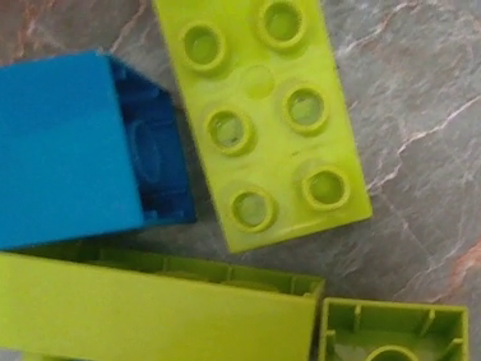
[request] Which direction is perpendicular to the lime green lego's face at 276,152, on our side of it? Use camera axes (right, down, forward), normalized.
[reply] x=-0.23, y=-0.06, z=-0.97
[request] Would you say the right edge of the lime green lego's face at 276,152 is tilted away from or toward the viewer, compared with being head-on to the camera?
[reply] Toward.
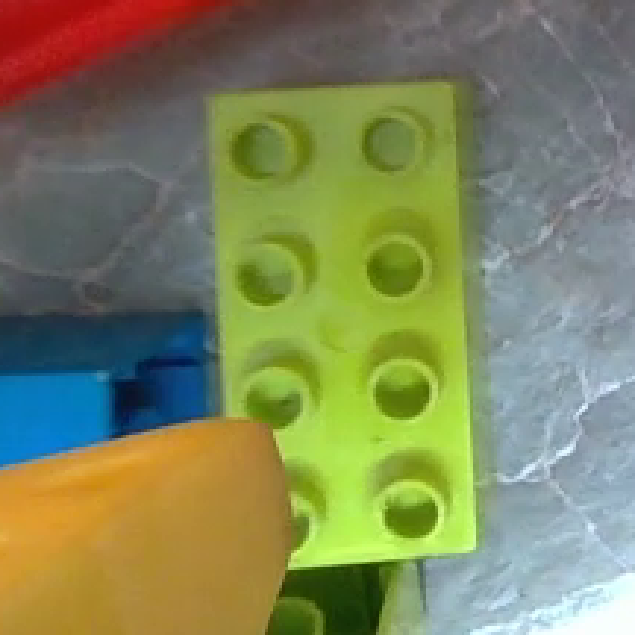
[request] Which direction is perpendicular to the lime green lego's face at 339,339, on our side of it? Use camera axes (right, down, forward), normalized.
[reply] x=-0.22, y=0.21, z=-0.95
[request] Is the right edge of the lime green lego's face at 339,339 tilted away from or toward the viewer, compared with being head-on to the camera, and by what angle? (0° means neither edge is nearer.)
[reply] 12° toward.
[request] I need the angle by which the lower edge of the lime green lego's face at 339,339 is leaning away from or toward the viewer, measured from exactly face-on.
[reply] 13° away.
